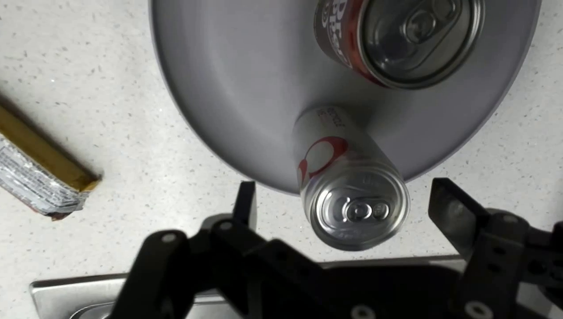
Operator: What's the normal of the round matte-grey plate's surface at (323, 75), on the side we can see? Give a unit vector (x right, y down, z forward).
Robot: (0.05, 0.41, -0.91)
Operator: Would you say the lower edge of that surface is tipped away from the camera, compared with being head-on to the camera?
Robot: yes
